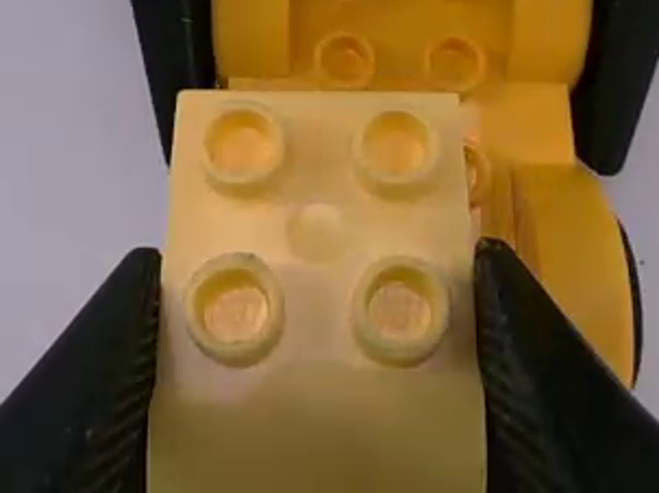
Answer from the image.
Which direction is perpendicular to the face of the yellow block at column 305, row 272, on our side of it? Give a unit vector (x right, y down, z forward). x=0.02, y=-0.21, z=-0.98
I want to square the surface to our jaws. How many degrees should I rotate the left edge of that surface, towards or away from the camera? Turn it 1° away from the camera.
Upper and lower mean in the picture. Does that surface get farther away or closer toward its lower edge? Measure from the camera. Closer.
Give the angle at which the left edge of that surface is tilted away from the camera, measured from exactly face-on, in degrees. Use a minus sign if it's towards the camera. 0
